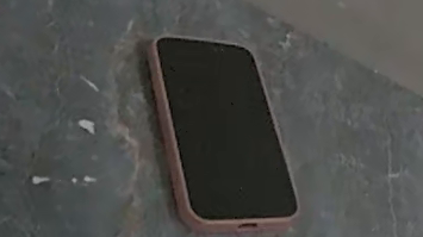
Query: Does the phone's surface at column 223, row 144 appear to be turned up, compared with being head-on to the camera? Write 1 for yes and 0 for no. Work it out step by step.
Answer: Normal (right, down, forward): (0.38, -0.66, -0.65)
Result: 1
